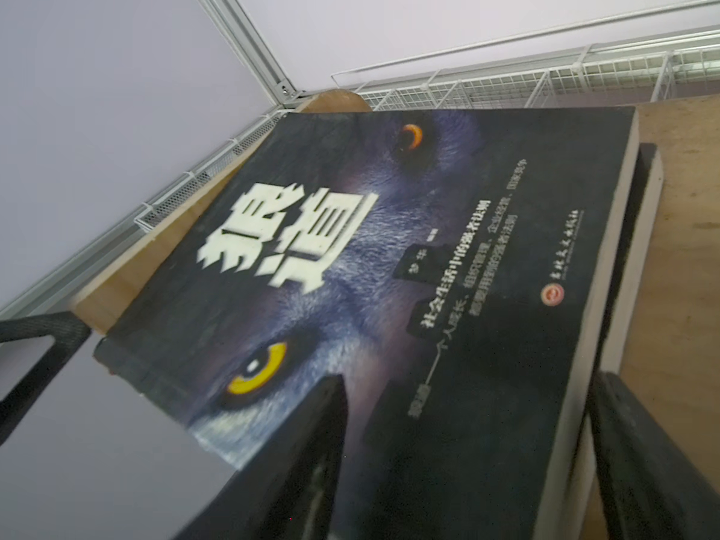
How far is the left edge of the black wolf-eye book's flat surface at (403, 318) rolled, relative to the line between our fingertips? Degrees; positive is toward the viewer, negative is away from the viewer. -23
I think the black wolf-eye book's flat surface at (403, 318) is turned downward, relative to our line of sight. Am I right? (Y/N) N
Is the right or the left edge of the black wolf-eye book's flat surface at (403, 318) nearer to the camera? Right
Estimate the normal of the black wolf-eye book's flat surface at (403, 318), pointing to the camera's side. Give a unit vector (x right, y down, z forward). (-0.55, -0.51, -0.67)
